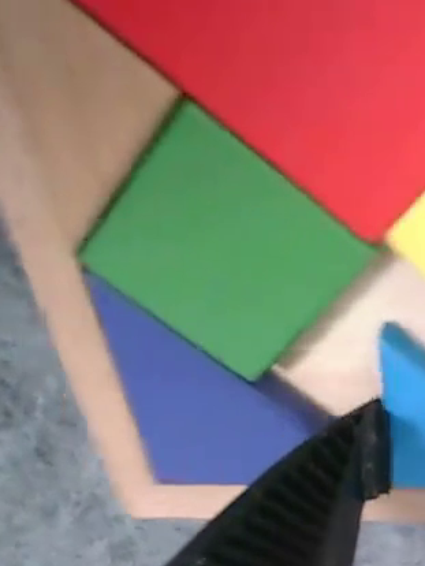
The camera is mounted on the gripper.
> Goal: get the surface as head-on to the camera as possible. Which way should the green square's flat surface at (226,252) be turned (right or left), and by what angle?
Turn it right by 24 degrees.
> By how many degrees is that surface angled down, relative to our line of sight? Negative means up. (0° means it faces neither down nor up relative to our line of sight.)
25
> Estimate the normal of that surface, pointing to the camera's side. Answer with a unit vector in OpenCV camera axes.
x=-0.38, y=0.44, z=-0.81
